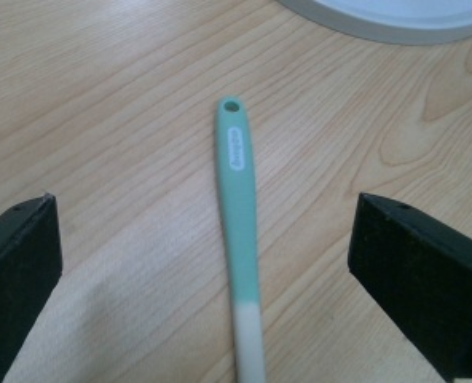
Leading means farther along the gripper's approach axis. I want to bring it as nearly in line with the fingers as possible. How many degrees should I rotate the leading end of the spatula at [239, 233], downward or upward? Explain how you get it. Ends: upper [228, 97]; lower [250, 382]
Axis, lower to upper (right, down, forward): (-0.07, -0.91, 0.40)
Fingers: (-0.18, -0.30, 0.94)
Result: turn it downward by 49 degrees
